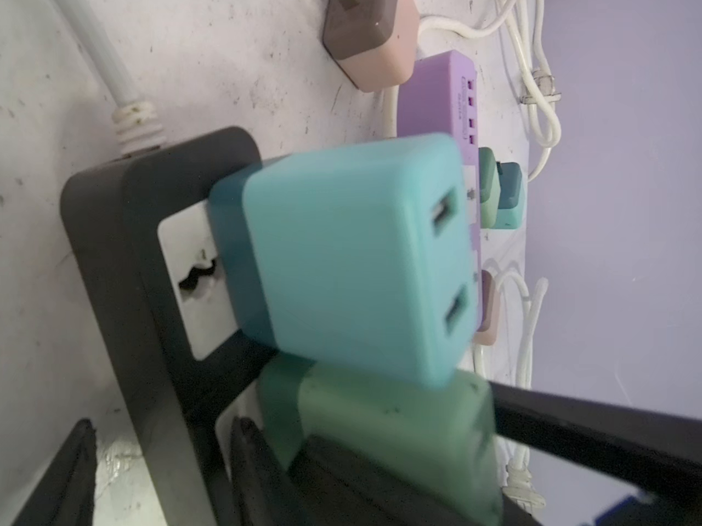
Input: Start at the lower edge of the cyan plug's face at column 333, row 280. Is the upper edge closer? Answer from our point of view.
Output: Yep.
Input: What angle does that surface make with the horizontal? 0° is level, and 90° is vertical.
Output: 89 deg.
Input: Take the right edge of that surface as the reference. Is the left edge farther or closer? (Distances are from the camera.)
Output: Farther.
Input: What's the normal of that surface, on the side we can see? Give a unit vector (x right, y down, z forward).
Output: x=-0.40, y=0.42, z=-0.81
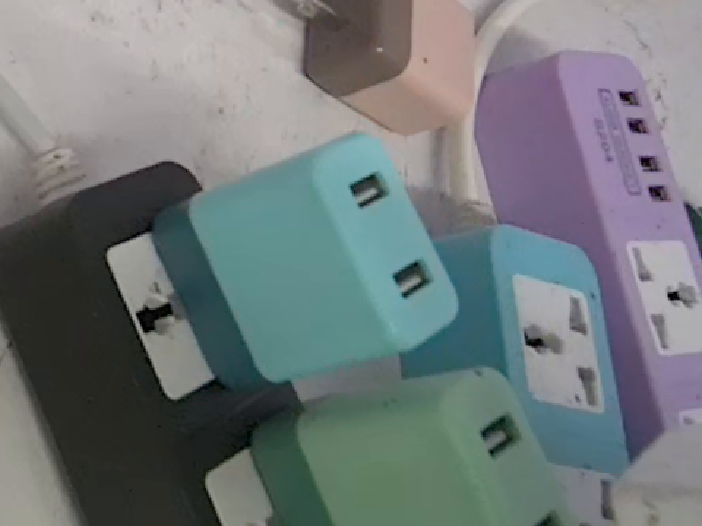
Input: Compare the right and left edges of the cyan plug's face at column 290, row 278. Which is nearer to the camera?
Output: Right.
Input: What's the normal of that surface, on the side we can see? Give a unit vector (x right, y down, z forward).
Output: x=-0.34, y=0.33, z=-0.88
